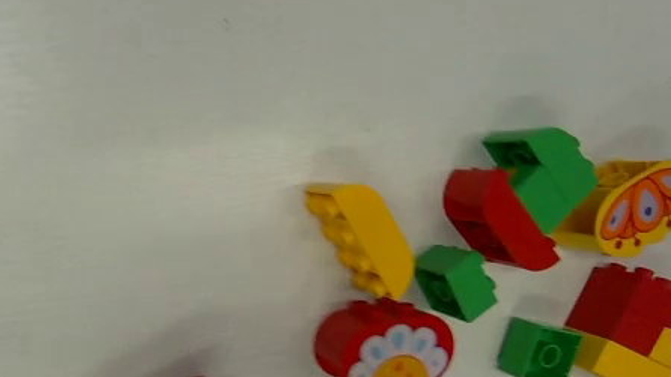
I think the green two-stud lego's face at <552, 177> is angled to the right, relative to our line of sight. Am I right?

Yes

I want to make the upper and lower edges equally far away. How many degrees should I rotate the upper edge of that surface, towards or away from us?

Turn it 3° away from us

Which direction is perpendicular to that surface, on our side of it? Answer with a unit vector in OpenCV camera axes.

(0.43, 0.02, -0.90)

